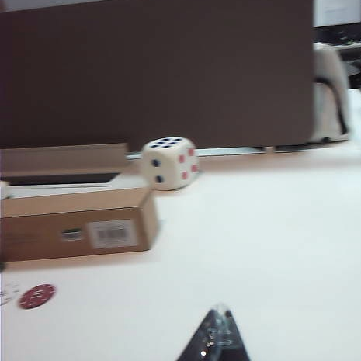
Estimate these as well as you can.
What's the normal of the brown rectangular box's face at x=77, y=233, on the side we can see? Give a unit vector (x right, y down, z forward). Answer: x=-0.18, y=0.36, z=-0.92
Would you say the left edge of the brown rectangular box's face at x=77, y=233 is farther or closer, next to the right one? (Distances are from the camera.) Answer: farther
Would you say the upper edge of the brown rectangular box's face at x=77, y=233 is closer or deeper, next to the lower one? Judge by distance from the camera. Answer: closer
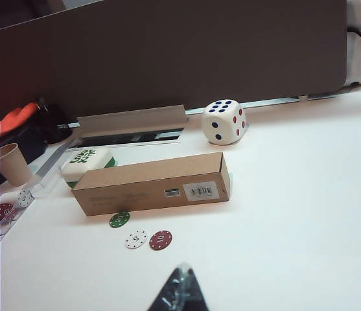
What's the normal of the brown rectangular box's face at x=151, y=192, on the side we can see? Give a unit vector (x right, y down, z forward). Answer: x=-0.20, y=0.54, z=-0.82
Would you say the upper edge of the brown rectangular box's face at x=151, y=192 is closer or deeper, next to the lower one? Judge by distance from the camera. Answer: closer
